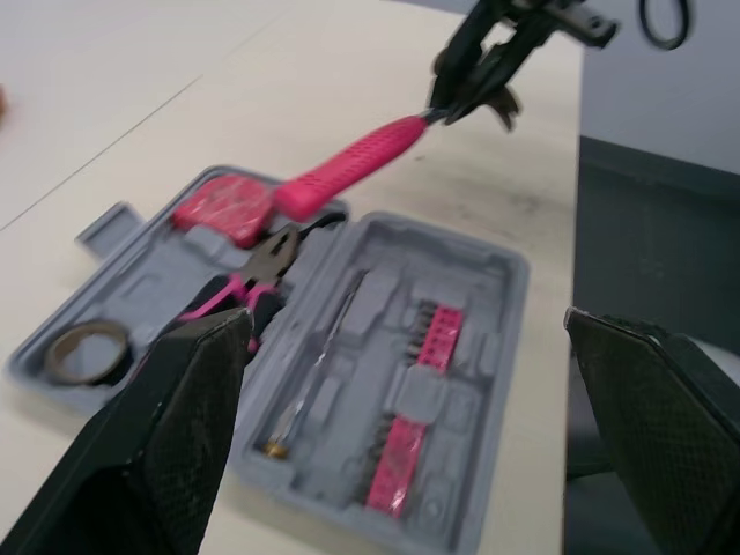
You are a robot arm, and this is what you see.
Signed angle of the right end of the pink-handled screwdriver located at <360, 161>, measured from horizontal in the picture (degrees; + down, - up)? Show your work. Ends: right <444, 108>; left <279, 212>
Result: -32
